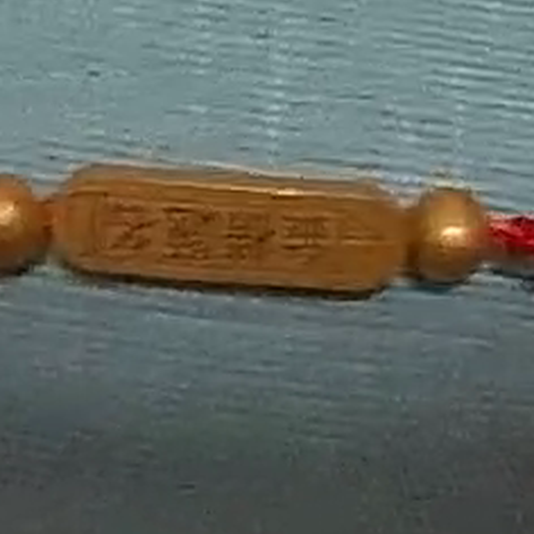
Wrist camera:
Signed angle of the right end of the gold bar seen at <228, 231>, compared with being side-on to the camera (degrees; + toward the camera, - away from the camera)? 0
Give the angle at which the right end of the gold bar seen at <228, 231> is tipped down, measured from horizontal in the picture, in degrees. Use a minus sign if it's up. 3
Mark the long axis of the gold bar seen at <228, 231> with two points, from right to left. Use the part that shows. <408, 238> and <49, 220>
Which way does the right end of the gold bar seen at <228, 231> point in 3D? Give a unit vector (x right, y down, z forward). [1.00, 0.05, 0.03]
